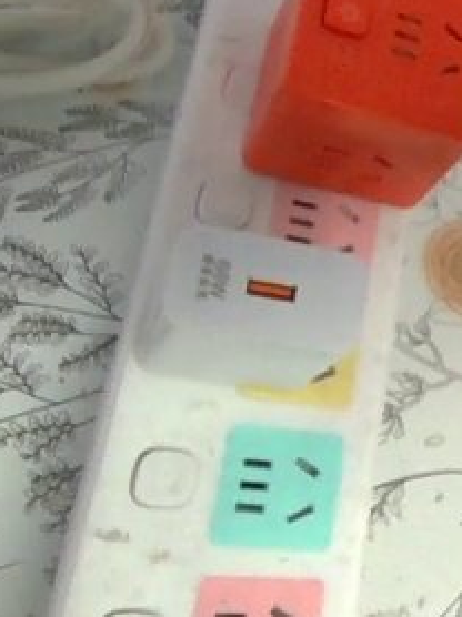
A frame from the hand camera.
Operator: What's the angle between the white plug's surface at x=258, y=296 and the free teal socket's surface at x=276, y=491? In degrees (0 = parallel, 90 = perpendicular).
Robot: 1°
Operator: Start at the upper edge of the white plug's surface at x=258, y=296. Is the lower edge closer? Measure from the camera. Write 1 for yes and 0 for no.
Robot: 1
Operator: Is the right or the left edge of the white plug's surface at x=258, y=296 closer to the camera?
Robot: the left edge
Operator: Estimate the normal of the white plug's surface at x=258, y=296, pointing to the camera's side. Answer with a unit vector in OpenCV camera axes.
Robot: (0.18, -0.25, -0.95)
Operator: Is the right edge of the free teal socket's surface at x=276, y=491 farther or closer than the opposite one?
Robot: farther
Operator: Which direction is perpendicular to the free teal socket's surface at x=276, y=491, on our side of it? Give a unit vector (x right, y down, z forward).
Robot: (0.19, -0.25, -0.95)
